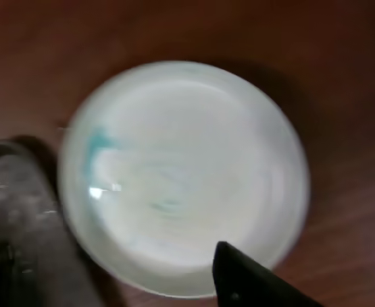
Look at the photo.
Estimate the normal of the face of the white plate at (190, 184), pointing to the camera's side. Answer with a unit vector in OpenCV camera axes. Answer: [-0.04, 0.05, -1.00]
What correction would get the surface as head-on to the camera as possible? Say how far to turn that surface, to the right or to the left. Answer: turn it 2 degrees right
